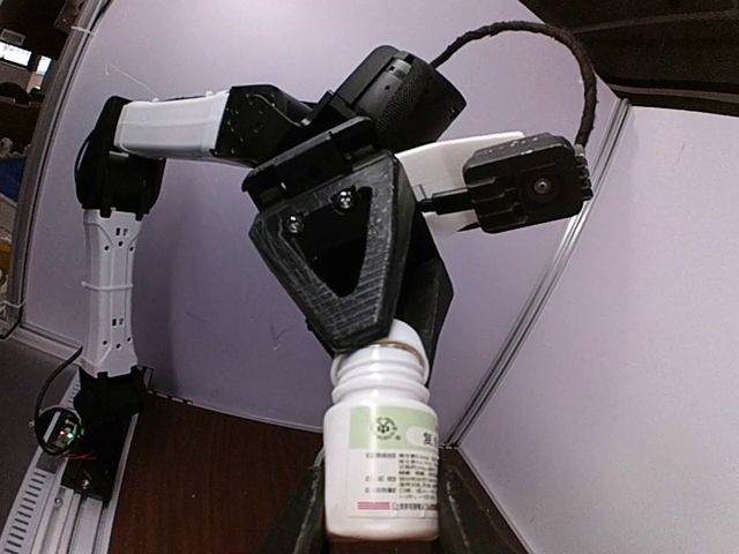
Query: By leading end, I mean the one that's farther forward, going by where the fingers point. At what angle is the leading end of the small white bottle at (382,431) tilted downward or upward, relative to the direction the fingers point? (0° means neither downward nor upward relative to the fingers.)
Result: 23 deg up
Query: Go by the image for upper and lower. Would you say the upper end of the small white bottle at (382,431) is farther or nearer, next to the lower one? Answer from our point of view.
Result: farther
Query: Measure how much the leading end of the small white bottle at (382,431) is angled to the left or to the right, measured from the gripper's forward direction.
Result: 0 deg
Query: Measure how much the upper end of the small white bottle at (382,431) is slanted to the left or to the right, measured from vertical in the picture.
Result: 1 deg left
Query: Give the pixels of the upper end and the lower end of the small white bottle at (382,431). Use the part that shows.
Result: (380,320) and (384,542)
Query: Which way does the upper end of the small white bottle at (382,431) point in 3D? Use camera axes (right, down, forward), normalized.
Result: x=0.00, y=-0.73, z=0.68
